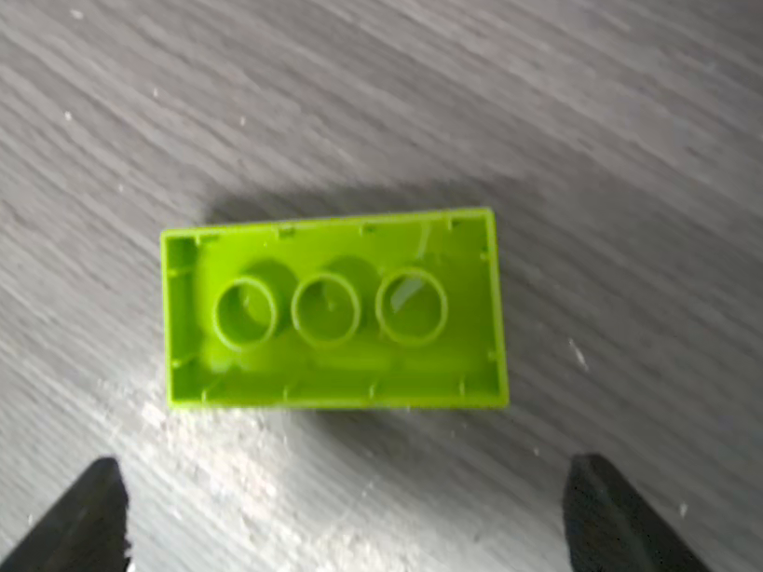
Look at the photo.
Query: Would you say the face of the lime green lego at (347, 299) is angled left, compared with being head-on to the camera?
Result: yes
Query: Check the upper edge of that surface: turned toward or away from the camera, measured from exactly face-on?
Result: toward the camera
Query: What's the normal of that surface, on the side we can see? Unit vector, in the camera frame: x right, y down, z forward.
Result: [-0.19, 0.18, -0.96]
